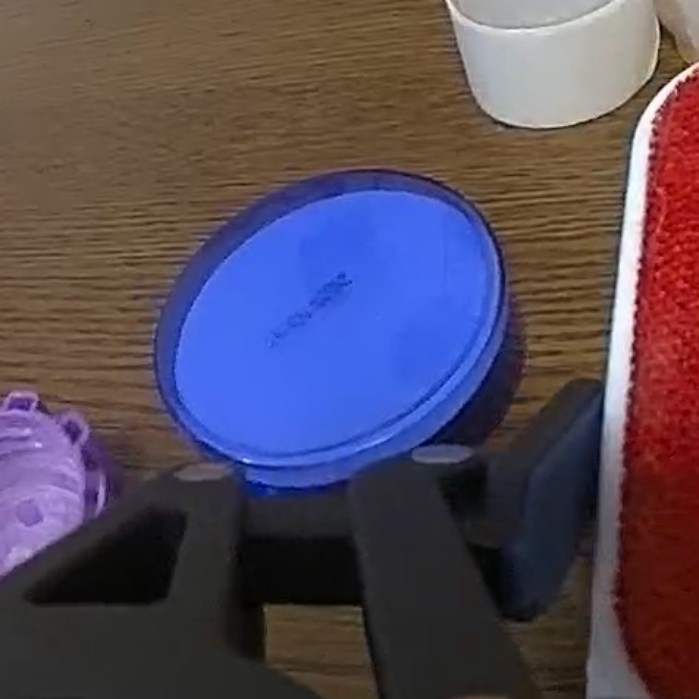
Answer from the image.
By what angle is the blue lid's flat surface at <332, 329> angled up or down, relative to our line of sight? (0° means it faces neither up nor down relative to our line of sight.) up by 44°
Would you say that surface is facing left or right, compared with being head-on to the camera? left
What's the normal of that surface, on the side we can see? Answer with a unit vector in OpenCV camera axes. (-0.17, -0.67, -0.72)
